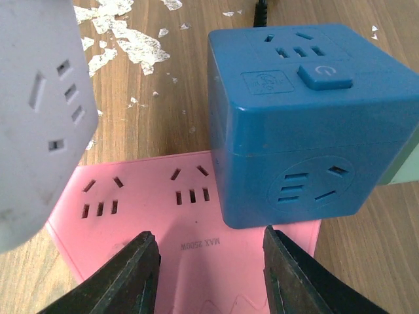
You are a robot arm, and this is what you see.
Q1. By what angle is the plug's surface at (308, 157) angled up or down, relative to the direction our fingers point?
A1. 19° down.

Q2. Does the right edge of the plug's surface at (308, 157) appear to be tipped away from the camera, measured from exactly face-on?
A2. Yes.

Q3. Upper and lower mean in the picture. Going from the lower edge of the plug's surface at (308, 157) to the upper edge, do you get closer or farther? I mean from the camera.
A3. Closer.

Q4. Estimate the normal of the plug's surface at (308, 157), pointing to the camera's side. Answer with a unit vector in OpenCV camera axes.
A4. (0.09, 0.70, -0.71)

